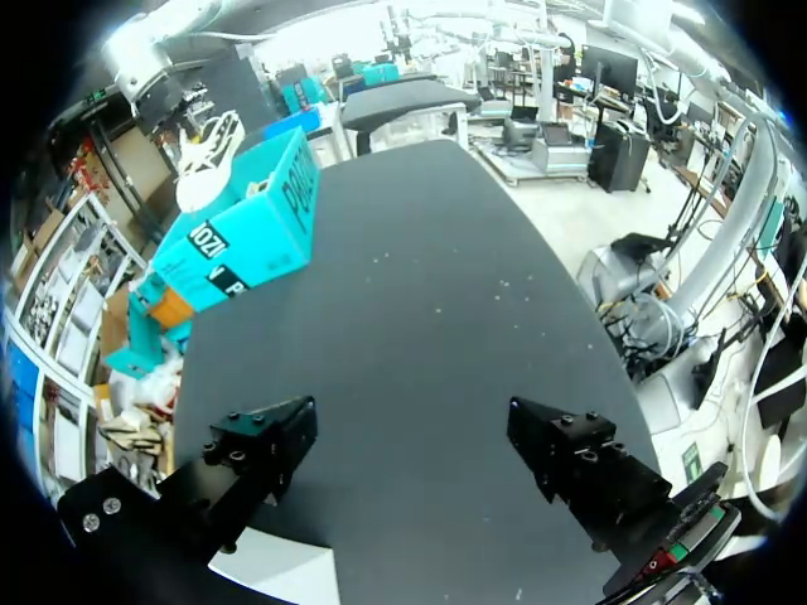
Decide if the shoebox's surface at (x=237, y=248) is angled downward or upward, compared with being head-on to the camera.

Down

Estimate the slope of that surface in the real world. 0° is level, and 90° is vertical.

90°

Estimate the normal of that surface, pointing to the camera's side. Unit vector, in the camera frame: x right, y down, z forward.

x=0.23, y=0.76, z=-0.60

